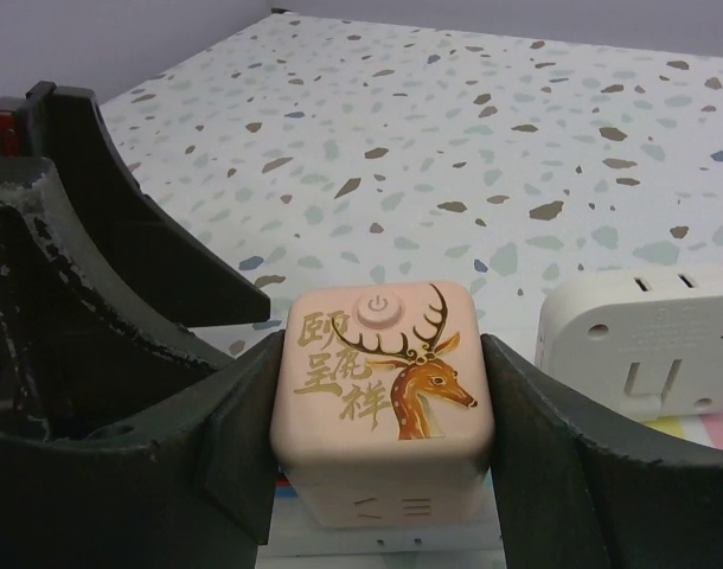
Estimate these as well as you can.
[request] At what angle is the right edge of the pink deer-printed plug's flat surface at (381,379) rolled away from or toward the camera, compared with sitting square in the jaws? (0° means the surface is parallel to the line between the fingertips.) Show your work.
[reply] Normal (right, down, forward): (-0.09, -0.61, -0.79)
Line between the fingertips: (1.00, 0.00, -0.06)
Result: 2 deg toward the camera
